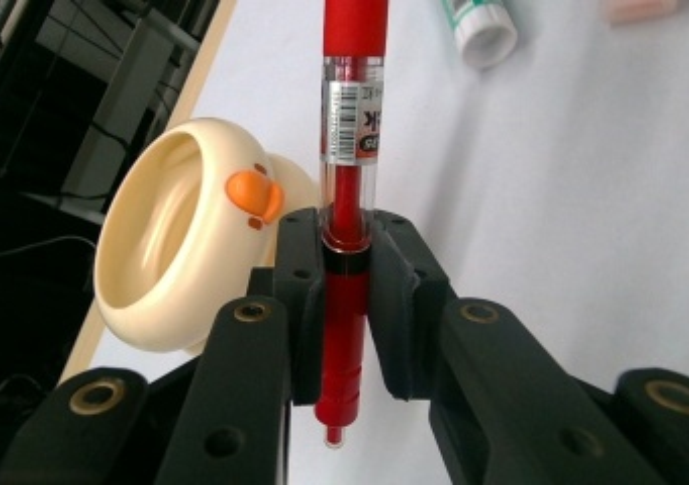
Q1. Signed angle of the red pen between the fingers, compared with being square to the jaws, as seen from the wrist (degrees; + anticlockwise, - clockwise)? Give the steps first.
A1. Ends: upper 355,0; lower 339,446
Axis, lower to upper (right, down, forward): [0.03, -0.96, -0.26]
Fingers: [-0.07, -0.30, 0.95]
Result: -1

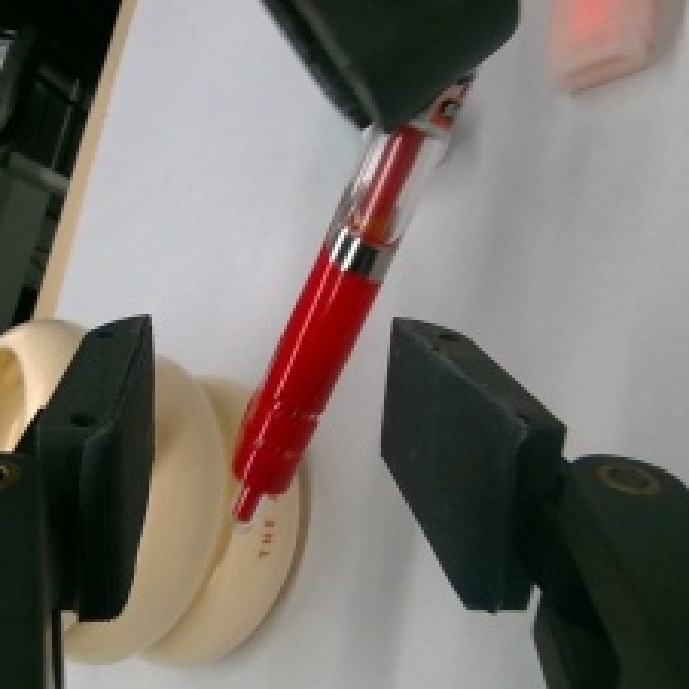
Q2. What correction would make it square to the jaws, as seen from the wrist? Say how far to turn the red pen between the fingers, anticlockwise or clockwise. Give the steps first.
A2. Ends: upper 442,66; lower 236,521
Axis, lower to upper (right, down, forward): [0.41, -0.89, -0.17]
Fingers: [-0.16, -0.27, 0.95]
Result: turn it anticlockwise by 22 deg

